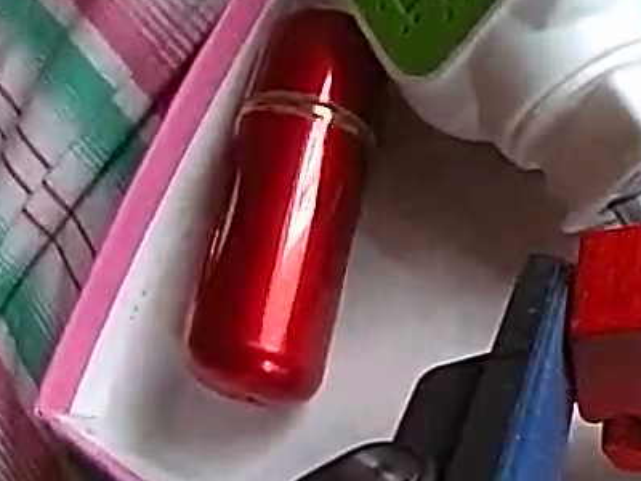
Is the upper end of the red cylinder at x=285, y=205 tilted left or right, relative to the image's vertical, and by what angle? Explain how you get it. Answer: Ends: upper x=334, y=10; lower x=247, y=402
Result: 12° right
